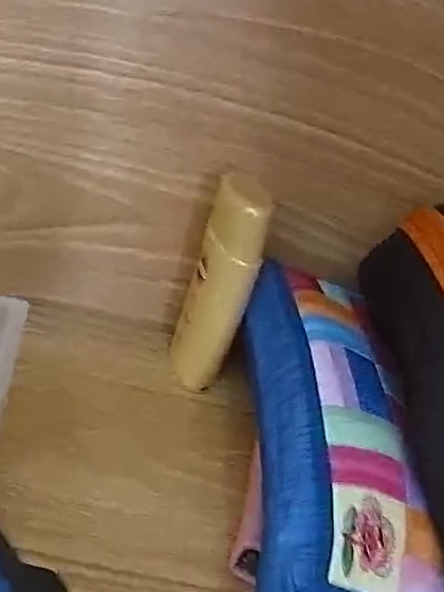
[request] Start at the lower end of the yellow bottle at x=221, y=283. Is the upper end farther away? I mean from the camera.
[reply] Nope
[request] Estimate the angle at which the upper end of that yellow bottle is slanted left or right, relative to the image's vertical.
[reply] Right by 19°
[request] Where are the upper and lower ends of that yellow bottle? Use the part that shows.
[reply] x=252, y=177 and x=182, y=386
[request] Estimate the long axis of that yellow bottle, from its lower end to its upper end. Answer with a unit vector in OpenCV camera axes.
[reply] x=0.33, y=-0.80, z=-0.51
